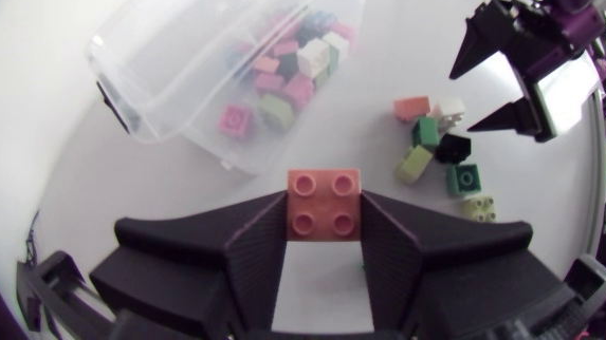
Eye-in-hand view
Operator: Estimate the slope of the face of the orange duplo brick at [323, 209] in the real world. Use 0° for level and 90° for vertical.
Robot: 10 deg
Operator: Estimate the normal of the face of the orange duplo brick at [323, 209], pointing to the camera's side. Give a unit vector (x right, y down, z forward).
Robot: (-0.12, -0.14, -0.98)
